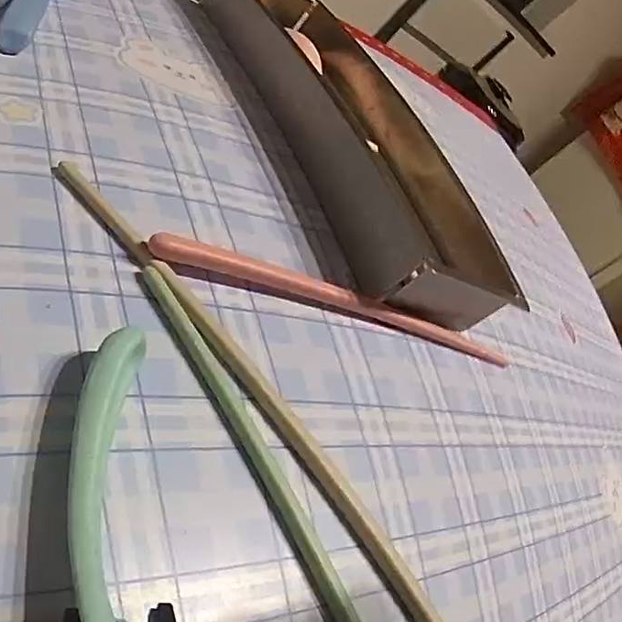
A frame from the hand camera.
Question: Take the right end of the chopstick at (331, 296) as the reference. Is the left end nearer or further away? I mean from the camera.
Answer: nearer

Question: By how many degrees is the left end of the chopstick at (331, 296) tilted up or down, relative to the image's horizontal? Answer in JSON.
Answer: {"direction": "up", "degrees": 19}

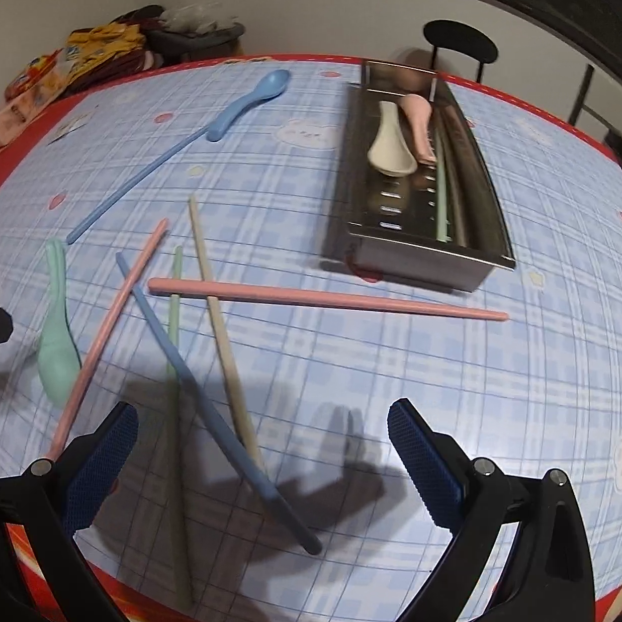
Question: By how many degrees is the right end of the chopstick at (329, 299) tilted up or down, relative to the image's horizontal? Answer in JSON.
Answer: {"direction": "down", "degrees": 5}

